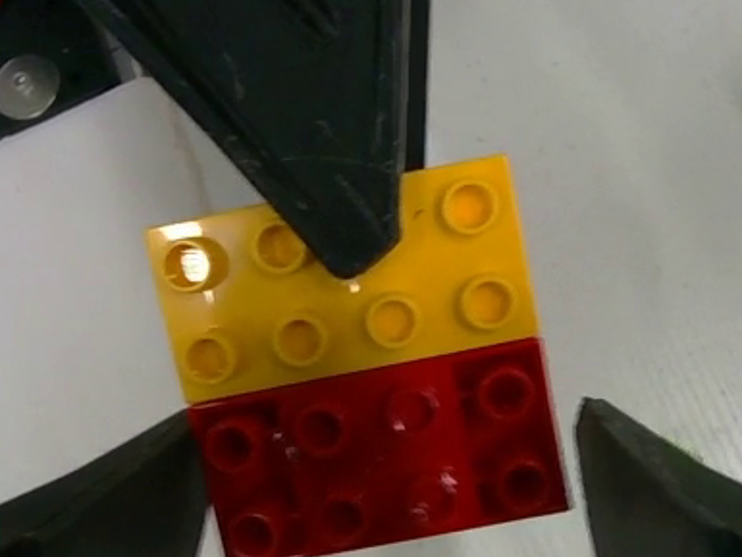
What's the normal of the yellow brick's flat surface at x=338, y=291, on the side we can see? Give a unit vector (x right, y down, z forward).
[-0.08, 0.09, -0.99]

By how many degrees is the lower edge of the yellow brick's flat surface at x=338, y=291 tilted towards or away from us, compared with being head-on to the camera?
away by 6 degrees

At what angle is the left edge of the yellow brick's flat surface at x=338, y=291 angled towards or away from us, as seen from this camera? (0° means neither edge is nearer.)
away by 7 degrees

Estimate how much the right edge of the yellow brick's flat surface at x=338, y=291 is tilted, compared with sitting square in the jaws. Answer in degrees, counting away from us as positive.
-1

